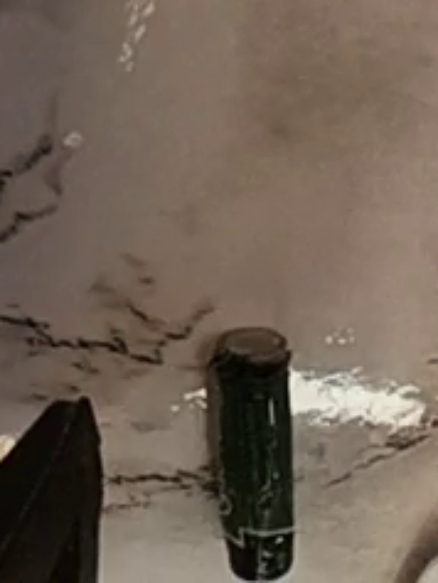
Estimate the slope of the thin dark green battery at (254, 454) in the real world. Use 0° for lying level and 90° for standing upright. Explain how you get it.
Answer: Ends: upper (243, 328); lower (265, 581)
Axis, lower to upper (right, down, forward): [-0.07, -0.94, -0.34]
Up: [0.19, 0.41, -0.89]
Result: 5°.
